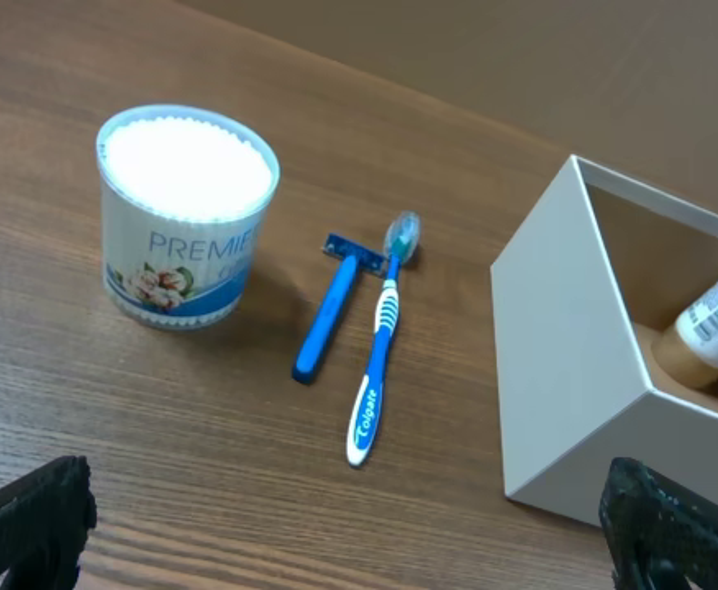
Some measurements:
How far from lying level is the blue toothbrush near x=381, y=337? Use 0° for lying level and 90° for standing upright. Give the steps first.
Ends: lower x=357, y=467; upper x=405, y=211
Axis, upper to lower (right, down, forward): [-0.17, 0.68, -0.71]
Up: [0.33, -0.66, -0.67]
Result: 1°
